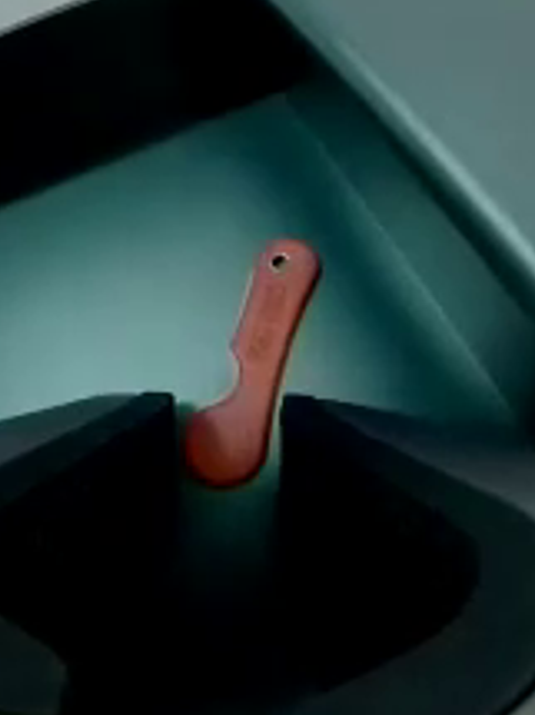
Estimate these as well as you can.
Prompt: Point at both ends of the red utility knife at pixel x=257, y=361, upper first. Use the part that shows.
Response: x=295, y=239 and x=215, y=488

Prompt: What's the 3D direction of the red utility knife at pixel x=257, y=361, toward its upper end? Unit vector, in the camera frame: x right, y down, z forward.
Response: [0.30, -0.94, 0.15]

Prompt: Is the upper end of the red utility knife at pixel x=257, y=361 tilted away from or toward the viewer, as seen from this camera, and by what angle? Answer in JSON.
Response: {"direction": "away", "degrees": 9}

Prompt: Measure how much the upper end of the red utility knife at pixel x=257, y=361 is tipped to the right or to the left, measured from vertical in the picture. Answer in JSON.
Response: {"direction": "right", "degrees": 18}

